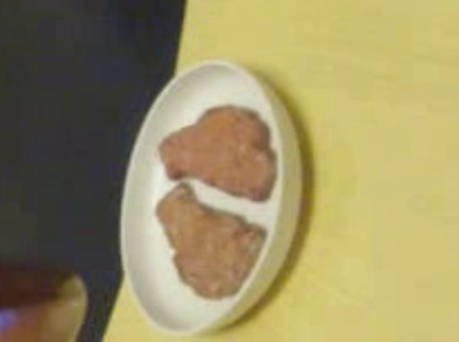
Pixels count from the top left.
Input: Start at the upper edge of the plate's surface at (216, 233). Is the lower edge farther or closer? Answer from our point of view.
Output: closer
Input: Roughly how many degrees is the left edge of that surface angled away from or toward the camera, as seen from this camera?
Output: away from the camera by 51 degrees
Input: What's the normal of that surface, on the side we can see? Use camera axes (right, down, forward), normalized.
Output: (-0.76, -0.19, -0.62)
